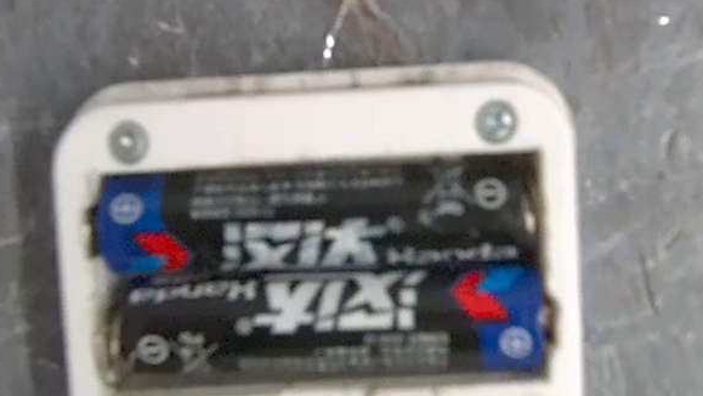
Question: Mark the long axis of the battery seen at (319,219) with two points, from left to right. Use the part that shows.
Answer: (95,230) and (538,209)

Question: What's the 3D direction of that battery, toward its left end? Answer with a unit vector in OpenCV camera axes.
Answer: [-1.00, 0.04, 0.01]

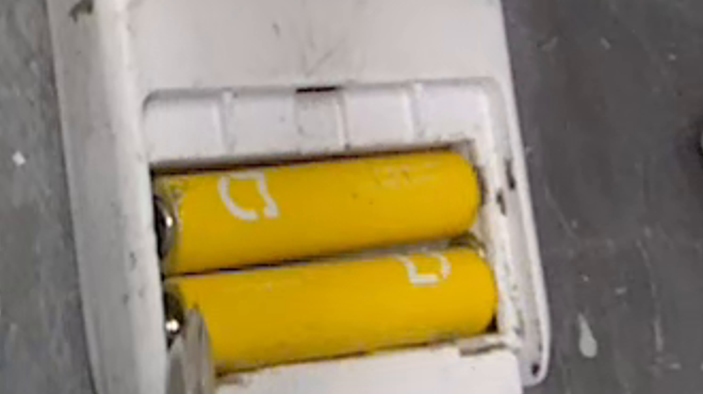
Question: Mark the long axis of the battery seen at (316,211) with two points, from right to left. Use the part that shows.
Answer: (480,191) and (155,230)

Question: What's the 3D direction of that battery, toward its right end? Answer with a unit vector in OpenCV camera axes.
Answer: [0.90, -0.10, 0.43]

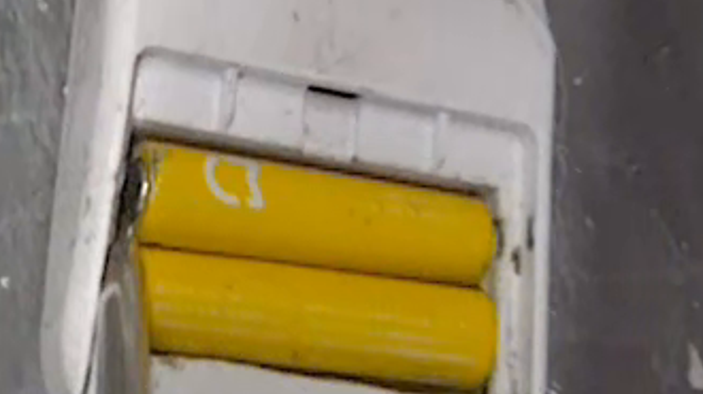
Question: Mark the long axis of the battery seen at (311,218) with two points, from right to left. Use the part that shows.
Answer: (497,247) and (131,191)

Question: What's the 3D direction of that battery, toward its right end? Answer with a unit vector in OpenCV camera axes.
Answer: [0.92, 0.13, 0.38]

